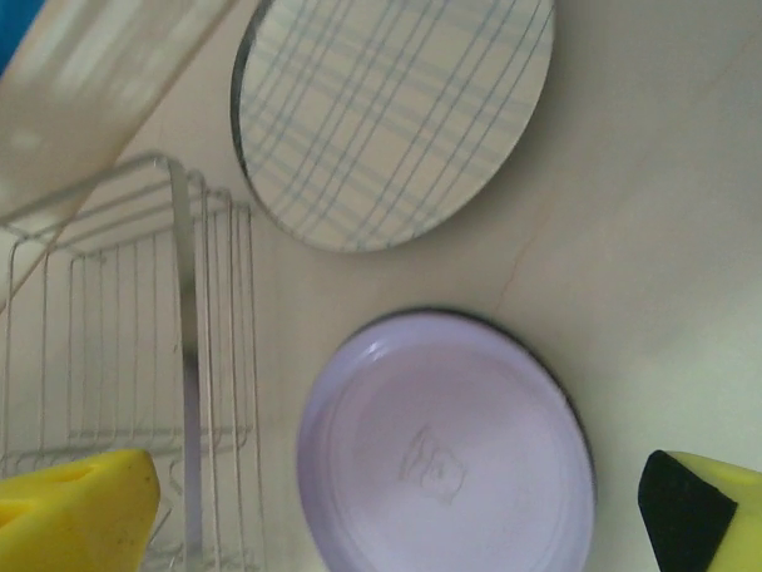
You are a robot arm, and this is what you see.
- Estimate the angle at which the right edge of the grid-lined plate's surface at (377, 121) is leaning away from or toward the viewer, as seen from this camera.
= Toward the viewer by 35°
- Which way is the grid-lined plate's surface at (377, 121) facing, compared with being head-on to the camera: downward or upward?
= Upward
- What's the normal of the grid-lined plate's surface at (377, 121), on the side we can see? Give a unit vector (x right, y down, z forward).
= [-0.52, -0.12, -0.84]
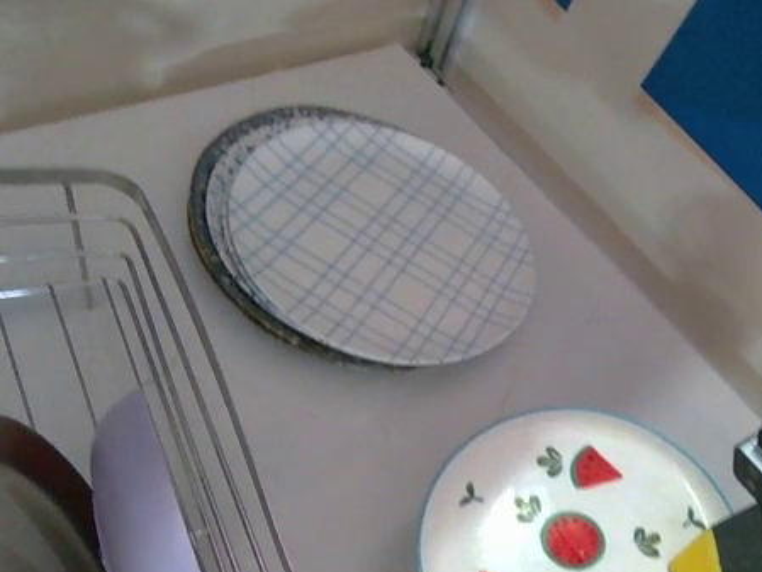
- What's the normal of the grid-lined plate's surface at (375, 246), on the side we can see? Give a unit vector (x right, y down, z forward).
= [0.22, -0.60, -0.77]
